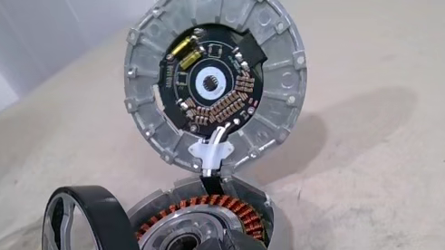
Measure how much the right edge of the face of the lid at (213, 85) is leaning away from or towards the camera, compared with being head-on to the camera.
Towards by 16°.
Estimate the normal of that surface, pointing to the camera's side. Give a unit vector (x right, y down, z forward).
x=-0.25, y=0.20, z=-0.95
